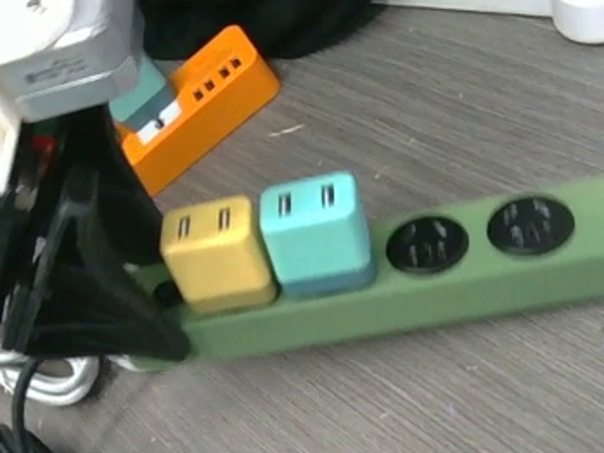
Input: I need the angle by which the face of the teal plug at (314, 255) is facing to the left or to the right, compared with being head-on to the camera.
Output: left by 3 degrees
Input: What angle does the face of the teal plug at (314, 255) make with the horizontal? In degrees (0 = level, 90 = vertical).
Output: 79 degrees
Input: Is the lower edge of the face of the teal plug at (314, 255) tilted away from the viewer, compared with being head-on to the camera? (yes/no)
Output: yes
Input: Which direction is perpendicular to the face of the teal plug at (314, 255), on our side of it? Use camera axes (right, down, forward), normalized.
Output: (-0.05, 0.68, -0.73)
